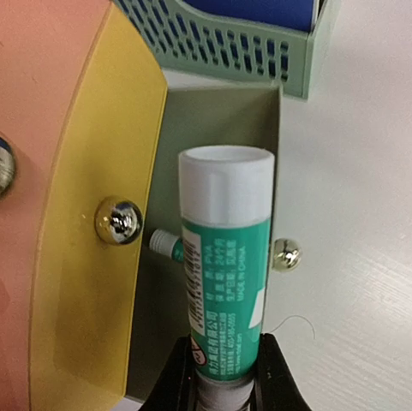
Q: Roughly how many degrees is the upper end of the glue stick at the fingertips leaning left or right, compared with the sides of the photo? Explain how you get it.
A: Ends: upper (223, 145); lower (225, 410)
Result: 0°
